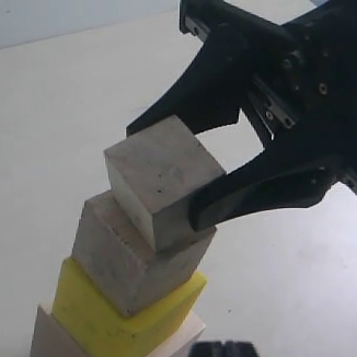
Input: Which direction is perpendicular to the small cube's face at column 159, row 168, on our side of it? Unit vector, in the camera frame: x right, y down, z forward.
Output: [-0.05, -0.52, -0.85]
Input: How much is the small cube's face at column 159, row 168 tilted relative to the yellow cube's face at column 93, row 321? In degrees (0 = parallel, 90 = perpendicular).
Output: 65 degrees
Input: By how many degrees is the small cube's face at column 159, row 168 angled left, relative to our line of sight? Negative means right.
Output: 5
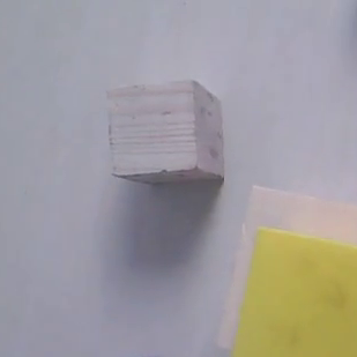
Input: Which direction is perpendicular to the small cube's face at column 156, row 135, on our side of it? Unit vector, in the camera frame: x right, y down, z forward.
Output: [-0.38, -0.13, -0.91]
